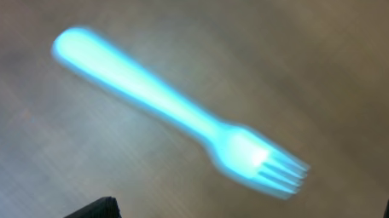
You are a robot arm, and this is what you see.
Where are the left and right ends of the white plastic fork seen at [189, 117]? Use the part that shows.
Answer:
[60, 33] and [299, 188]
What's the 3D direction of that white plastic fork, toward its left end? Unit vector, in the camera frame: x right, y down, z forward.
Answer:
x=-0.83, y=-0.55, z=0.14
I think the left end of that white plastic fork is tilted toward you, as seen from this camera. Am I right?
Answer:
no
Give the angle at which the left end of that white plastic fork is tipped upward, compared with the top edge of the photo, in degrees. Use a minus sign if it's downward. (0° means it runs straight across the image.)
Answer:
33
